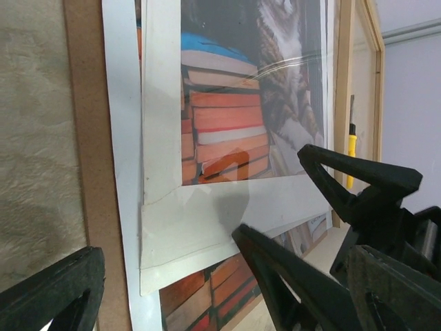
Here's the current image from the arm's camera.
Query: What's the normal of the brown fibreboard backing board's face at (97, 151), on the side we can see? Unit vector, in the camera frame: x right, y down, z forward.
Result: x=0.80, y=0.00, z=-0.60
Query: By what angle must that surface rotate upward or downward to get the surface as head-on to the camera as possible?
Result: turn it downward by 2°
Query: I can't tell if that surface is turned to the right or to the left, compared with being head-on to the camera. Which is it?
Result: to the right
